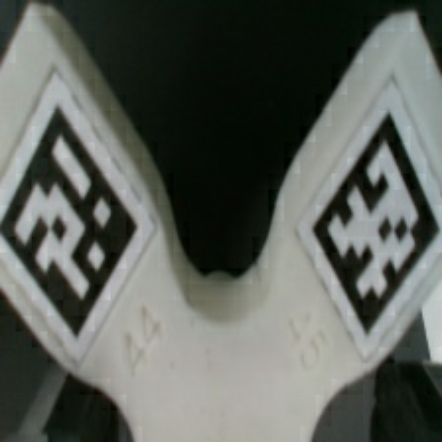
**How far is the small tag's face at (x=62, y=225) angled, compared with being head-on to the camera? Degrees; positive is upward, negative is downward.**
-17

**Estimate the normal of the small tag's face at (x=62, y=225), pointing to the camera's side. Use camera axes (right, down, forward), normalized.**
x=0.02, y=0.26, z=-0.97

